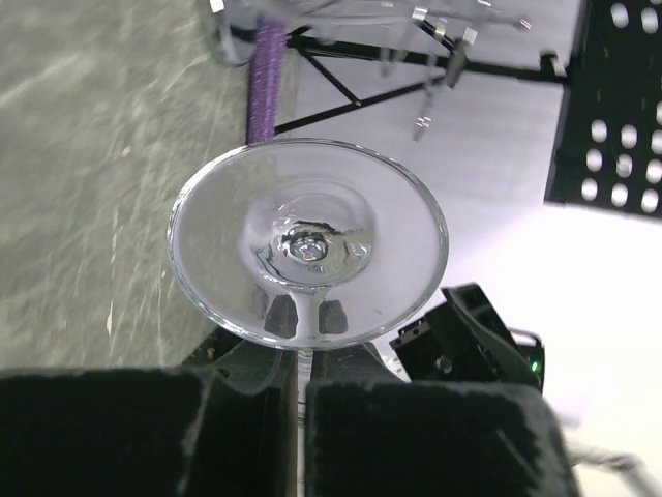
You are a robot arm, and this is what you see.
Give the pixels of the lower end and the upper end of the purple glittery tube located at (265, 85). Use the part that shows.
(257, 144) and (273, 21)
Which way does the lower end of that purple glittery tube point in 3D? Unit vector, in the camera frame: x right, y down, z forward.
x=-0.21, y=0.84, z=0.50
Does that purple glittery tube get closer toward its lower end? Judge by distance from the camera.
no
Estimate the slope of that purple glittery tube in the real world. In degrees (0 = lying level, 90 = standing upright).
5°
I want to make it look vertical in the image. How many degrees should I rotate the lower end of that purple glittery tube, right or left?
turn it 7° right
